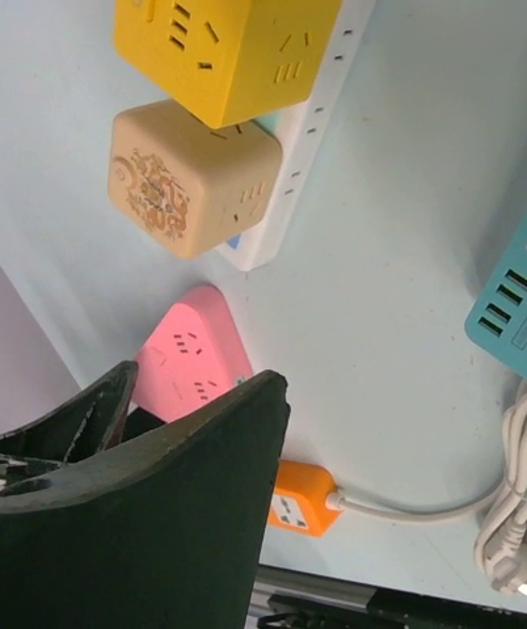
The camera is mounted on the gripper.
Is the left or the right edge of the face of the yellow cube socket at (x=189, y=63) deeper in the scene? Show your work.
Normal (right, down, forward): (-0.63, 0.49, -0.60)
Result: Left
